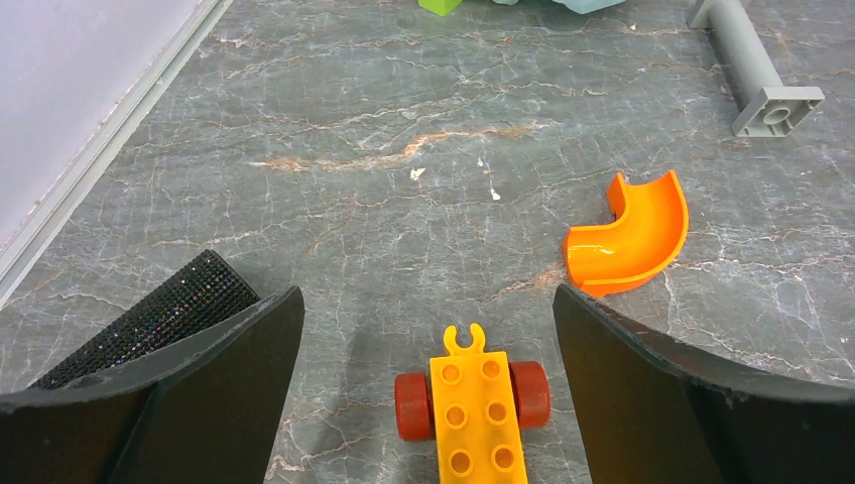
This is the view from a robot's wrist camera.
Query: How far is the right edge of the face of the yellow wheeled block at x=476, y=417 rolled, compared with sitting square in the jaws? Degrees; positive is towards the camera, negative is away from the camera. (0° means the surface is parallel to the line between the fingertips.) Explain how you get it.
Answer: Normal (right, down, forward): x=-0.01, y=-0.49, z=-0.87
Line between the fingertips: x=1.00, y=0.00, z=-0.01
Result: 0
